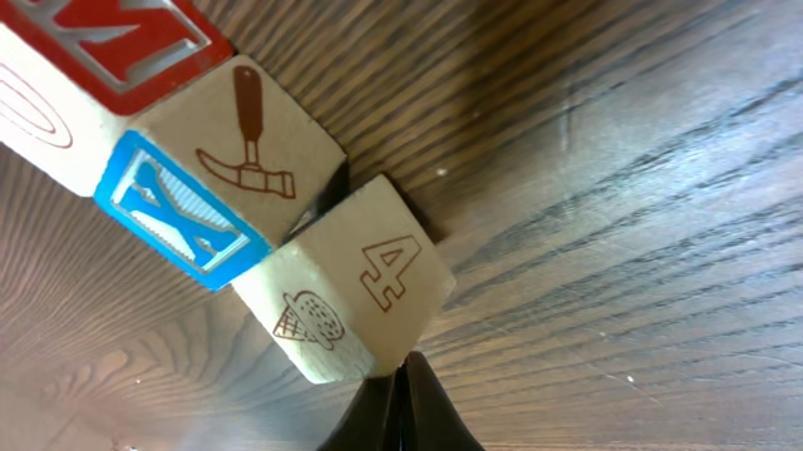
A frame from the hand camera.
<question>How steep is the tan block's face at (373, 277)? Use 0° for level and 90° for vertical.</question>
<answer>79 degrees</answer>
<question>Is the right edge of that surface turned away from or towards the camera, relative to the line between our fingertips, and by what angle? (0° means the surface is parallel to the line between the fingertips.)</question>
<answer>36 degrees away from the camera</answer>
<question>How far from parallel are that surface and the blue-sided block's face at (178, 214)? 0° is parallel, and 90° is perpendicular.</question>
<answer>71 degrees</answer>
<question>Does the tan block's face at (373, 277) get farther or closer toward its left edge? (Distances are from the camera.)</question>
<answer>Closer</answer>
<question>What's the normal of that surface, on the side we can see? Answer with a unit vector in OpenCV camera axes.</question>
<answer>(0.60, -0.24, -0.77)</answer>
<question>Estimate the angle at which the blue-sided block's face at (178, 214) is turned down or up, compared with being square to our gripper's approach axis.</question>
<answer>11 degrees down</answer>
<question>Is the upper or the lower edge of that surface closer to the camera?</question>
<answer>The upper edge</answer>
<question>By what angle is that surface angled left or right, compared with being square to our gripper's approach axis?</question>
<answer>13 degrees left</answer>
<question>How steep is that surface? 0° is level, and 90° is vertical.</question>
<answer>8 degrees</answer>
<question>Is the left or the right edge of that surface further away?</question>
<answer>The left edge</answer>
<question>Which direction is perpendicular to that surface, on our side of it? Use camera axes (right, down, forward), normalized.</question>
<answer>(-0.22, 0.57, -0.79)</answer>
